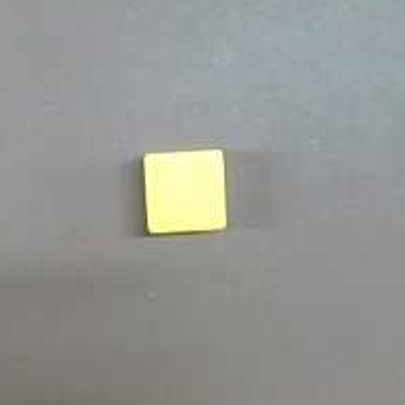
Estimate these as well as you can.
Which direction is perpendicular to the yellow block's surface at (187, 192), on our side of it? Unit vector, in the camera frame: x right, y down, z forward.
x=0.01, y=0.14, z=-0.99
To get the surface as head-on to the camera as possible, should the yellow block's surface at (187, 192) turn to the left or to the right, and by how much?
Turn it 1° to the right
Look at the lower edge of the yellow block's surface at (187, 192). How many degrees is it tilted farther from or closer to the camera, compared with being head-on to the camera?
7° farther from the camera
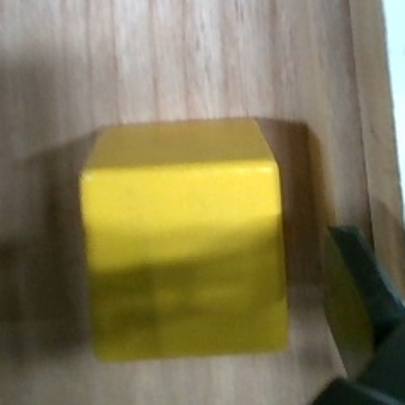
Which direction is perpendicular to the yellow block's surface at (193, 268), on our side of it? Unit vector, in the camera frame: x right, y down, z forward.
x=-0.02, y=0.33, z=-0.95
